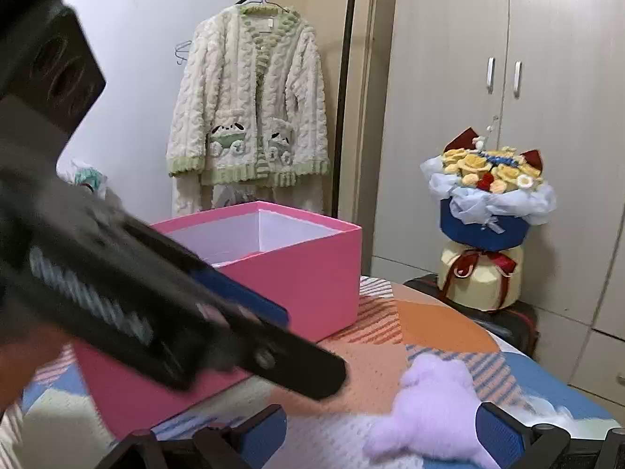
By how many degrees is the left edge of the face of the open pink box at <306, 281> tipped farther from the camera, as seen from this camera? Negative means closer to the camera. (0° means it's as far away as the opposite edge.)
-43
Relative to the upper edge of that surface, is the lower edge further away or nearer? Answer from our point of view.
further away
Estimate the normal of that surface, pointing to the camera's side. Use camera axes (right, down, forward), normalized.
(0.66, 0.20, -0.72)
